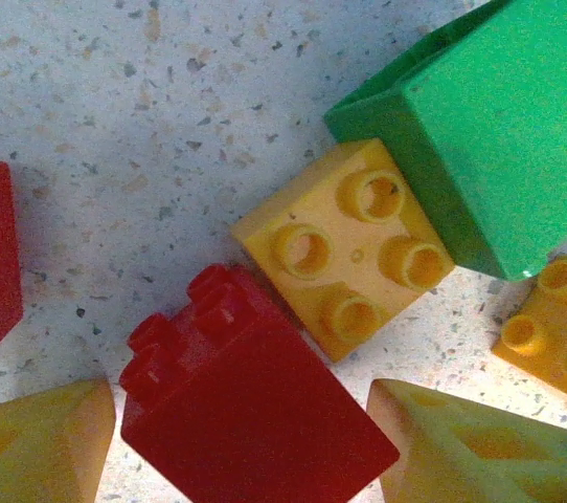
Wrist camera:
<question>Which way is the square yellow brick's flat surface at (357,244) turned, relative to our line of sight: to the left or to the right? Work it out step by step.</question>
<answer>Normal (right, down, forward): (0.24, 0.18, -0.96)
Result: Right.</answer>
